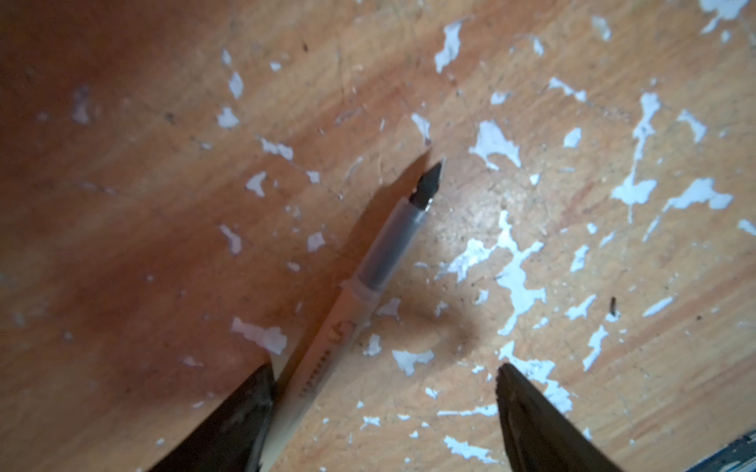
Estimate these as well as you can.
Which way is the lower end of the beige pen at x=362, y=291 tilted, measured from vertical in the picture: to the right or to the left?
to the left

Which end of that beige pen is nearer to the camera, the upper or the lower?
the upper end

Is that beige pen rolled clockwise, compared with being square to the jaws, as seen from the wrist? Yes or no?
yes

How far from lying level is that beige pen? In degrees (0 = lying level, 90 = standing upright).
3 deg

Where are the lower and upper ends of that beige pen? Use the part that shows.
x=254, y=466 and x=444, y=159

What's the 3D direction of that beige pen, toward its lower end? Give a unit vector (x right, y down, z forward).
(-0.54, 0.83, 0.17)

